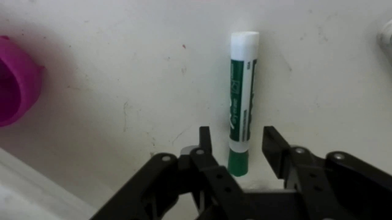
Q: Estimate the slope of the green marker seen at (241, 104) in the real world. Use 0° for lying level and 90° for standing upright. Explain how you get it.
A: Ends: lower (237, 176); upper (245, 31)
Axis, upper to lower (right, down, forward): [0.04, 0.89, 0.45]
Up: [0.03, 0.43, -0.90]
Result: 1 degree
